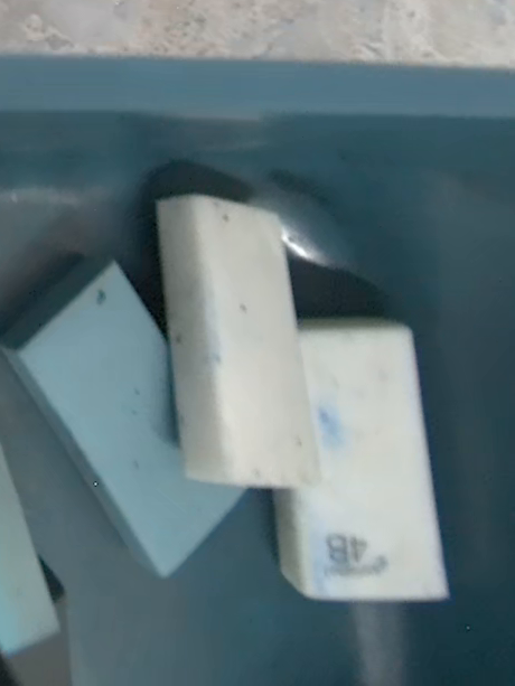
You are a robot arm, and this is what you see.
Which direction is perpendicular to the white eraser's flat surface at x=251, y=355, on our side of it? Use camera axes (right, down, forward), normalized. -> x=0.83, y=-0.01, z=-0.55
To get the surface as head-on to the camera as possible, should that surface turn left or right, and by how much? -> turn it 56 degrees left
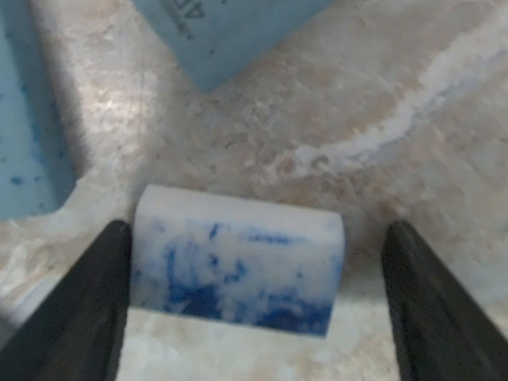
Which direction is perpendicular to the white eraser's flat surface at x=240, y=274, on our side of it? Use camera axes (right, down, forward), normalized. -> x=-0.07, y=0.56, z=-0.82
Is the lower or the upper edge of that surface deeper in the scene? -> lower
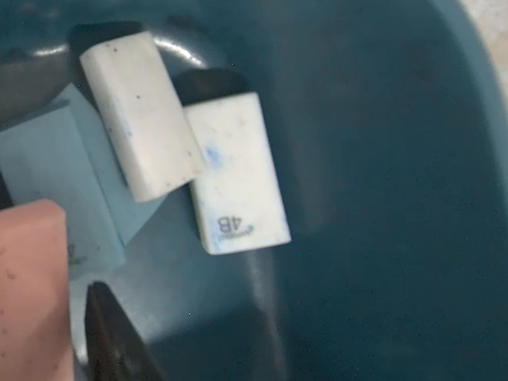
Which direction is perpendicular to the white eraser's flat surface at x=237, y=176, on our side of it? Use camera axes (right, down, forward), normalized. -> x=0.44, y=0.24, z=-0.87
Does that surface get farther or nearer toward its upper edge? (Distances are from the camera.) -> nearer
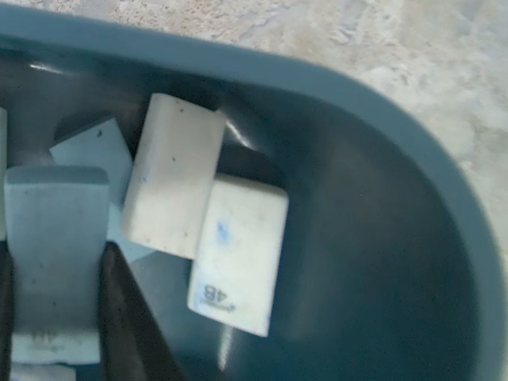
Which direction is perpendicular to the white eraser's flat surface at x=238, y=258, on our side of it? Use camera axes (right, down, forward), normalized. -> x=0.16, y=0.36, z=-0.92
